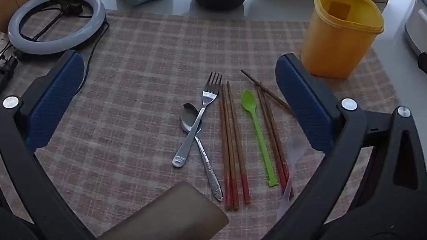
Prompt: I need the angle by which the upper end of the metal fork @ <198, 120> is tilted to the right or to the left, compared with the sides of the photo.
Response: right by 24°

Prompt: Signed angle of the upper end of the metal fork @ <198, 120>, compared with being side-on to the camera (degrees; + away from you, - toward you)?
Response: 28

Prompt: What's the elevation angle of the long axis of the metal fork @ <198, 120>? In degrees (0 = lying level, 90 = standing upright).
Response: 0°

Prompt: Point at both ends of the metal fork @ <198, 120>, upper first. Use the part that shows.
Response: <218, 72> and <175, 166>

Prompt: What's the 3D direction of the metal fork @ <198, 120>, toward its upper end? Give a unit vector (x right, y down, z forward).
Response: x=0.30, y=-0.83, z=0.47

